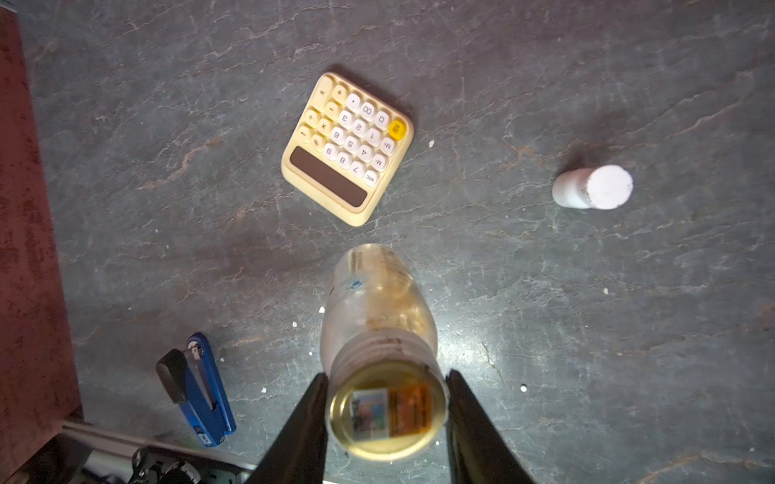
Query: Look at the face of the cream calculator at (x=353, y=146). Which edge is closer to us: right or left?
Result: the right edge
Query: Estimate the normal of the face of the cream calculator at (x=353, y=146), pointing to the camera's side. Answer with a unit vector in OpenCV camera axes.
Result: [-0.23, 0.17, -0.96]
